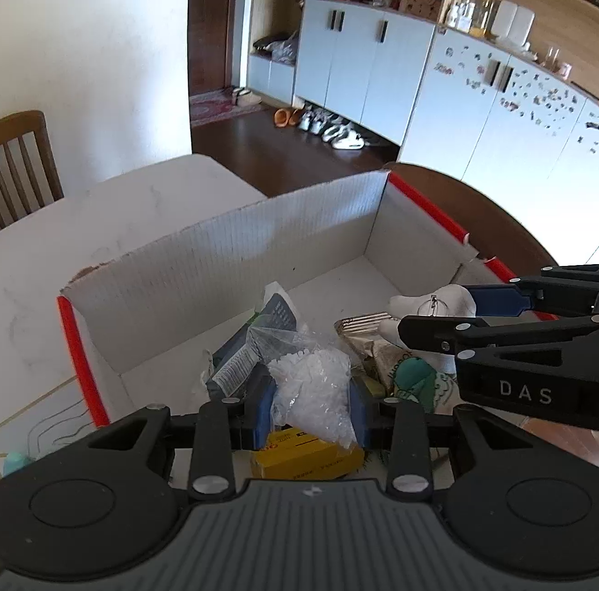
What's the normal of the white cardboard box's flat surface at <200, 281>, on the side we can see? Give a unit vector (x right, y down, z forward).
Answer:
[0.59, 0.63, -0.50]
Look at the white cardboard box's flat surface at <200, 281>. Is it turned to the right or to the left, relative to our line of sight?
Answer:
right
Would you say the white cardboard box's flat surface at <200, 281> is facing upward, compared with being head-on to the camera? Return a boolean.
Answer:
false
